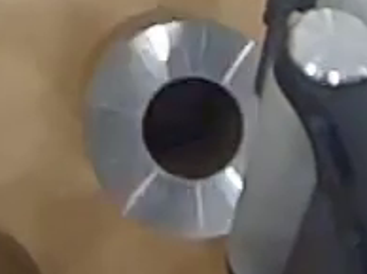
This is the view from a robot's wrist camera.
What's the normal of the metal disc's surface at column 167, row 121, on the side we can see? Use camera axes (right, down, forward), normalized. (0.02, 0.14, -0.99)
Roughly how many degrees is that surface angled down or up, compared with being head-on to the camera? 7° down
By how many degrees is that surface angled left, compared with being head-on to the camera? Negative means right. 0
